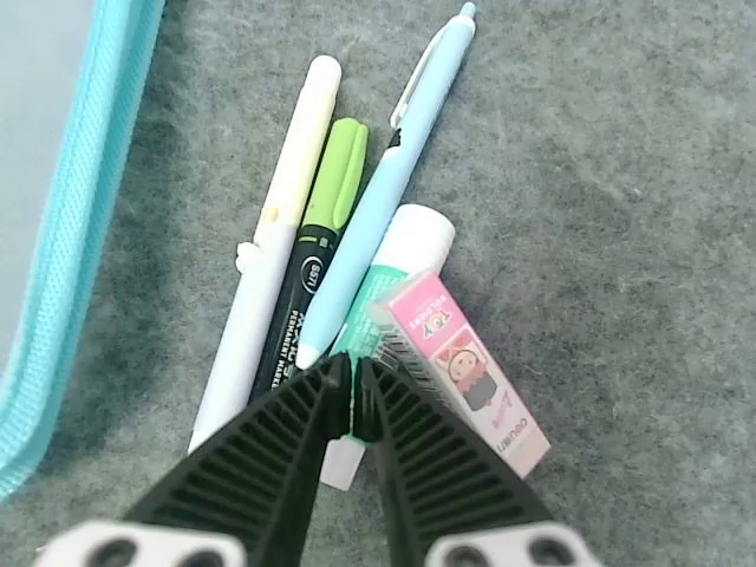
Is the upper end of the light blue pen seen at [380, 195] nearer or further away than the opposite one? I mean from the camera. Further away
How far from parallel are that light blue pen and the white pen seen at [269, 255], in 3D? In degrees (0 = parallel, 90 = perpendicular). 10°
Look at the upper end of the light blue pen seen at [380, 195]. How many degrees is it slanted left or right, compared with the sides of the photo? 24° right
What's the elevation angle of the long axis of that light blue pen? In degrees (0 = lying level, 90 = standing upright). 4°
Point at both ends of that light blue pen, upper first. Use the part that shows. [467, 1] and [303, 369]
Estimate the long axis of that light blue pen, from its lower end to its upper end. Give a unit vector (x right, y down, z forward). [0.36, -0.86, 0.36]
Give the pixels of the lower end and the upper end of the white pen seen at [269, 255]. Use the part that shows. [207, 455] and [328, 56]
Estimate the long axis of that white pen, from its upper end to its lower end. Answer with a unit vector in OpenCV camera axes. [-0.22, 0.93, -0.29]
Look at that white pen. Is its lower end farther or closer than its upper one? Closer
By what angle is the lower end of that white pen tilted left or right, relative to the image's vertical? 17° left
